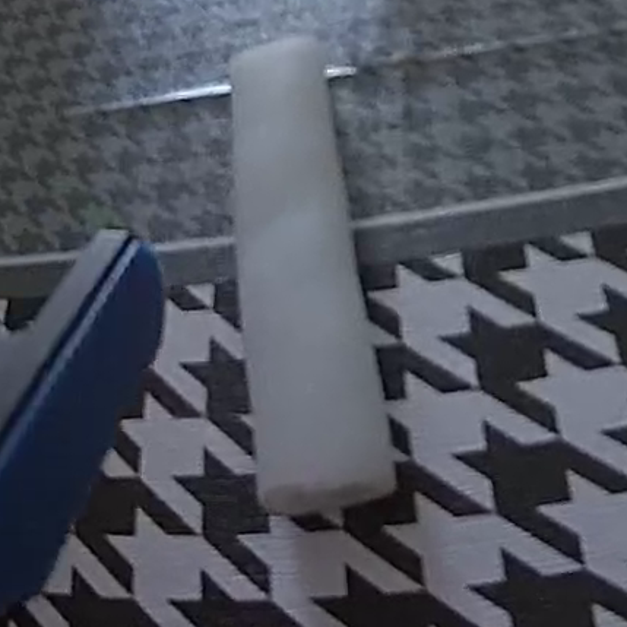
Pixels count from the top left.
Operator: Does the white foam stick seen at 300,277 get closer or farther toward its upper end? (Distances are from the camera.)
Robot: farther
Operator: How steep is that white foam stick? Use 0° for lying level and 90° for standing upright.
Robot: 0°
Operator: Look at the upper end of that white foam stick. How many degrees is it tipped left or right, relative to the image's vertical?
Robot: left by 8°
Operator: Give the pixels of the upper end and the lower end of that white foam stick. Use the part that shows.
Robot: 274,40 and 336,509
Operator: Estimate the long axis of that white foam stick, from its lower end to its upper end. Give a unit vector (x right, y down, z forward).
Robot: [-0.11, -0.83, 0.54]
